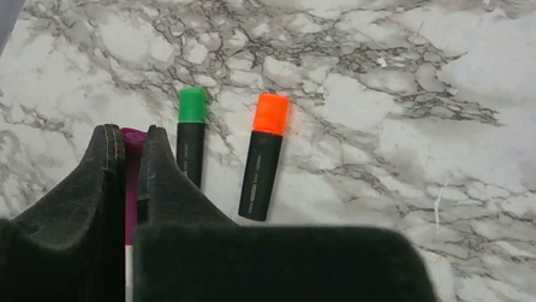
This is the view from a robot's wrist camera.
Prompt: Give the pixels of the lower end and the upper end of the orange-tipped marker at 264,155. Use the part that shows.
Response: 252,218 and 275,94

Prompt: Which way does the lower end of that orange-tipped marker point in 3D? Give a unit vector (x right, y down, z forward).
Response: x=-0.20, y=0.98, z=-0.06

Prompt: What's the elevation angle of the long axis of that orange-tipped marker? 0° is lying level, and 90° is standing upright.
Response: 3°

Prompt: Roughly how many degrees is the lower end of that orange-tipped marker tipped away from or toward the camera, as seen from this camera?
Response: 3° toward the camera

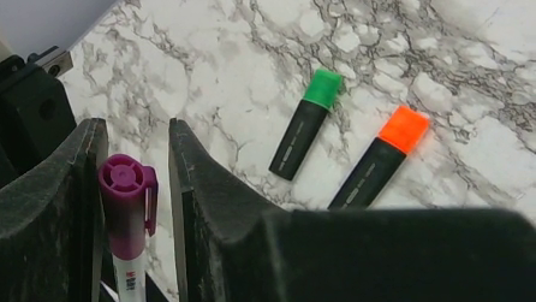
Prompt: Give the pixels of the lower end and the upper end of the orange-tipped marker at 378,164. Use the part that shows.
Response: 338,215 and 418,112

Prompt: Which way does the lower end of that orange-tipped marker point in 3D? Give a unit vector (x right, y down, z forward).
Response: x=-0.61, y=0.79, z=0.00

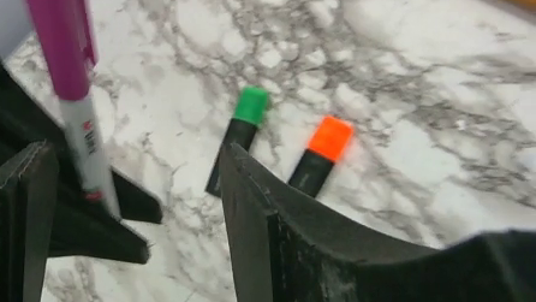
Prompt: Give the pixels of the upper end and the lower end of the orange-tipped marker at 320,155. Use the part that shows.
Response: 341,119 and 300,191

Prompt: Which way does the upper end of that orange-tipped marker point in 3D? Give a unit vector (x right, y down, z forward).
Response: x=0.50, y=-0.85, z=0.18

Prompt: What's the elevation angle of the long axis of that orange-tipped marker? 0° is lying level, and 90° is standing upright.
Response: 0°

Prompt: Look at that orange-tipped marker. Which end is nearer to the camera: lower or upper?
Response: the lower end

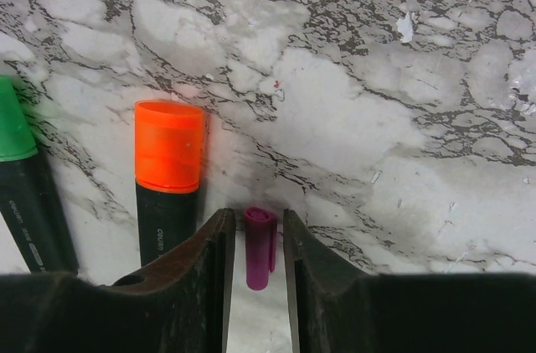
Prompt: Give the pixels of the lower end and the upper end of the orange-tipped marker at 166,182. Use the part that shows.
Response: 166,264 and 167,101

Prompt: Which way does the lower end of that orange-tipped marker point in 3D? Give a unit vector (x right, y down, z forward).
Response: x=-0.14, y=0.89, z=0.43

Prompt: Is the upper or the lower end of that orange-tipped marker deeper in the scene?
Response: the lower end

